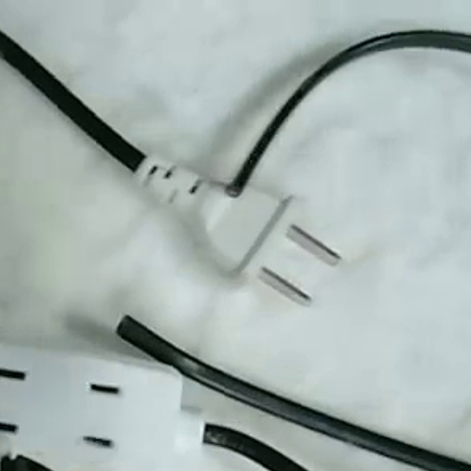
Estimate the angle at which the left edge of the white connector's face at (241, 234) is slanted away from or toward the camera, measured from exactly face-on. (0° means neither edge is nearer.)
Toward by 13 degrees.
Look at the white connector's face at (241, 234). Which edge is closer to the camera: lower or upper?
Lower.
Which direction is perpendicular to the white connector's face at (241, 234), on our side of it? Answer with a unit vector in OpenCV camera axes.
(0.21, -0.18, -0.96)
